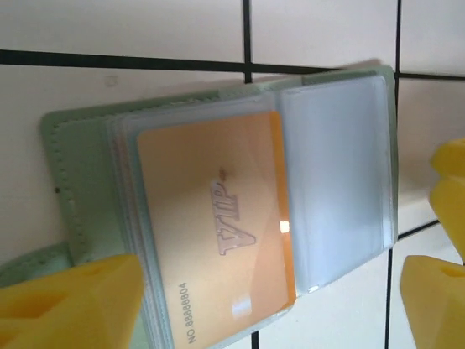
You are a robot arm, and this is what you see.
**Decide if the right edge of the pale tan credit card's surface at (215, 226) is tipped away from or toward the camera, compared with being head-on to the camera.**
Away from the camera

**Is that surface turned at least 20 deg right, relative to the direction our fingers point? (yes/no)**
Yes

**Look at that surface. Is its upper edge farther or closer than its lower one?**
Closer

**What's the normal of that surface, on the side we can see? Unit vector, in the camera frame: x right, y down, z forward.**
(0.47, 0.17, -0.87)

